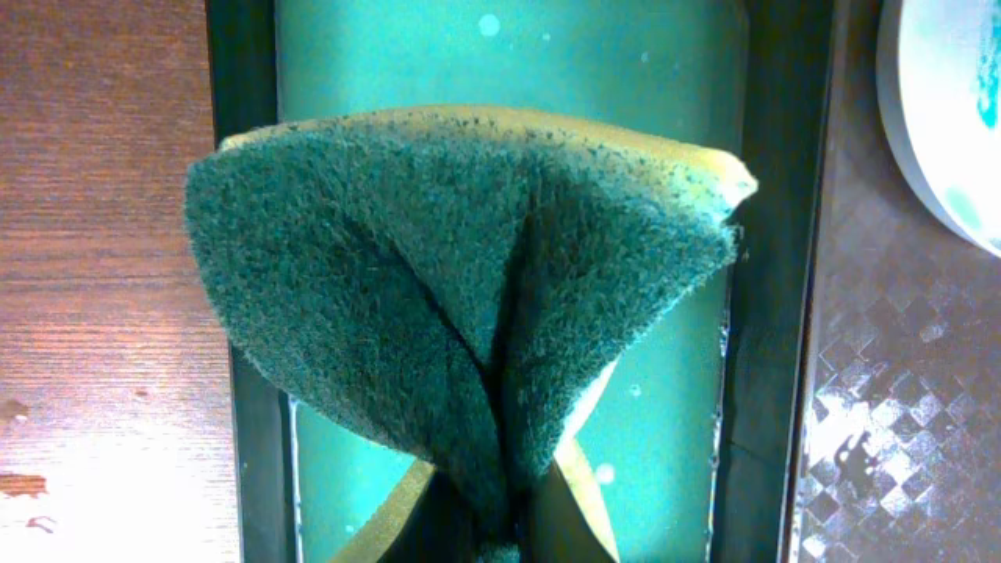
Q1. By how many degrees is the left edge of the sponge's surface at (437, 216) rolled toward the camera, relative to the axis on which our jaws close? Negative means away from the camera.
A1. -1

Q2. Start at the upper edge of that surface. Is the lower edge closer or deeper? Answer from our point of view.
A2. deeper

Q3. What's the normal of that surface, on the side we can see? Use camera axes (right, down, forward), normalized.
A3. (-0.03, 0.27, -0.96)

